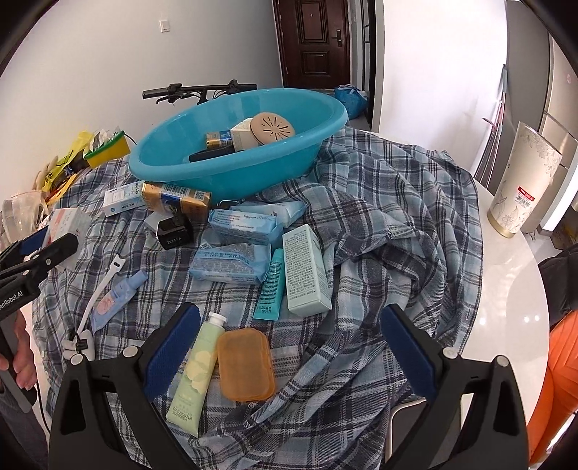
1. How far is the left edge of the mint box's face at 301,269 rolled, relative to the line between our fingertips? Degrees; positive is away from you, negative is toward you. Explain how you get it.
Normal (right, down, forward): x=-0.50, y=-0.54, z=-0.67
Line between the fingertips: x=1.00, y=0.00, z=0.01
Result: 31
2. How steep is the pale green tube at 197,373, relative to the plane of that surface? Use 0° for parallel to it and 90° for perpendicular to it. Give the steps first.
Ends: upper 216,313; lower 180,432
Axis, lower to upper (right, down, forward): x=0.23, y=-0.79, z=0.57
Other normal: x=-0.50, y=-0.54, z=-0.67
Result: 4°
